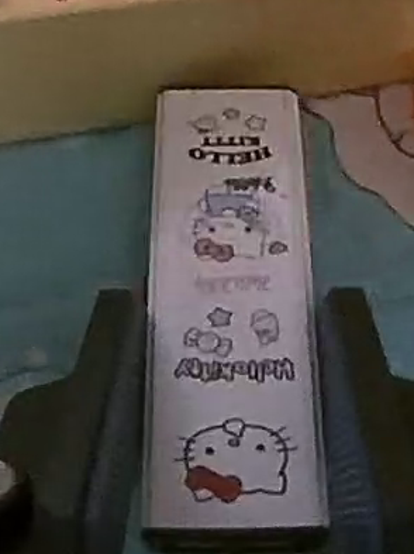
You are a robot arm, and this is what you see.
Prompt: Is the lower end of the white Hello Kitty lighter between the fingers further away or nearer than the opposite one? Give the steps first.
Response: Ends: lower (232, 544); upper (229, 89)
Axis, upper to lower (right, down, forward): [-0.01, 0.88, -0.47]
Result: nearer

